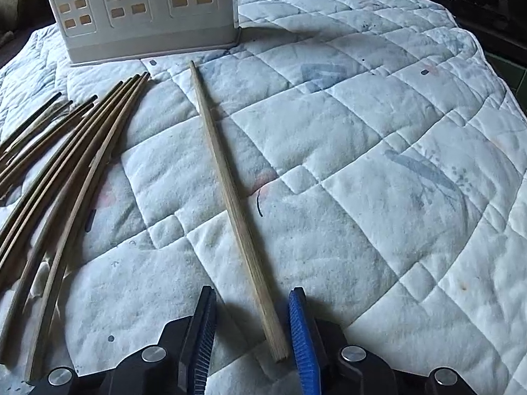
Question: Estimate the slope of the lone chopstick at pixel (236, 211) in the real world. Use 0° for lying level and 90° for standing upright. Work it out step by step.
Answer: Ends: upper (190, 60); lower (283, 361)
Axis, lower to upper (right, down, forward): [-0.29, -0.75, 0.60]
Up: [-0.01, -0.62, -0.78]
Result: 0°

